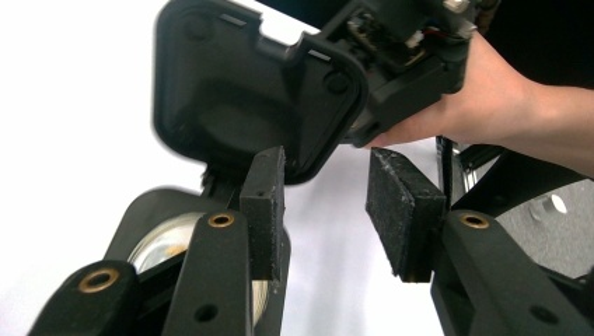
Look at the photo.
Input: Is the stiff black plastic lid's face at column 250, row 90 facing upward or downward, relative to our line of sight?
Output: down
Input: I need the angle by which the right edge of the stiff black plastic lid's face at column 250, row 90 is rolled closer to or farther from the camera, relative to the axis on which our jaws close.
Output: closer by 6°
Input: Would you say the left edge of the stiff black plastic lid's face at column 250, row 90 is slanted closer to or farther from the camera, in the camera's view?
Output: farther
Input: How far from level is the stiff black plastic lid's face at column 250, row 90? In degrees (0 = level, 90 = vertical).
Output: 79°
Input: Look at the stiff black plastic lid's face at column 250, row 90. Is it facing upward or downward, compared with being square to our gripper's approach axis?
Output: down
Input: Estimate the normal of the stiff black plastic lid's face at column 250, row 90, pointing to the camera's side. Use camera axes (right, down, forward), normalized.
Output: x=-0.11, y=0.70, z=-0.70
